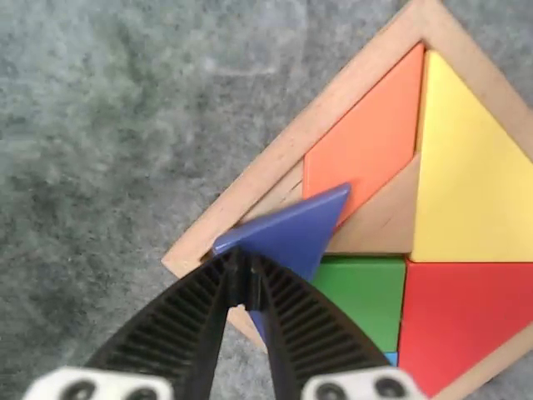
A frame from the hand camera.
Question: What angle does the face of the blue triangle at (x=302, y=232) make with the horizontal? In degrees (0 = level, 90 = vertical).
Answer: 10 deg

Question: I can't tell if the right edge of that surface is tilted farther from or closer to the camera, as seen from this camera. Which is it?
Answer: farther

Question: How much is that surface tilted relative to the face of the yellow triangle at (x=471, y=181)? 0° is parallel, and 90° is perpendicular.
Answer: 10 deg

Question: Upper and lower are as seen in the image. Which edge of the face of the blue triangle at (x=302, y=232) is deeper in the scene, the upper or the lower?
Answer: the lower edge

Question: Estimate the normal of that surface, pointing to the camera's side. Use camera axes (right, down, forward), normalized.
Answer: [0.08, 0.14, -0.99]

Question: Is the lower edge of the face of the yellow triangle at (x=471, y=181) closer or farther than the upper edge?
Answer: farther

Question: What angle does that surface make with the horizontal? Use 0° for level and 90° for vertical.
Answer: 2 deg

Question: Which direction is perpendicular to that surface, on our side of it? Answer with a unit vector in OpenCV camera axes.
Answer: [-0.04, 0.25, -0.97]

